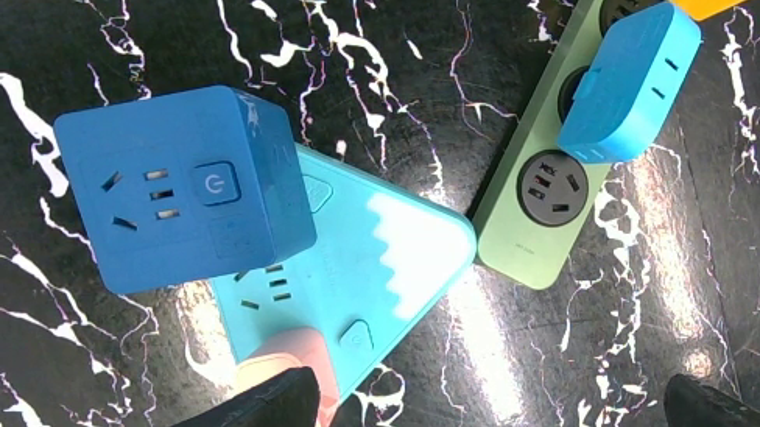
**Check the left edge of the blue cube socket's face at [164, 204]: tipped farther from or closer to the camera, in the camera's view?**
Farther from the camera.

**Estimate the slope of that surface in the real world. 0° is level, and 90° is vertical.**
12 deg.

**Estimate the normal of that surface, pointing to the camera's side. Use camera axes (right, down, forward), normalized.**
(-0.11, 0.07, -0.99)

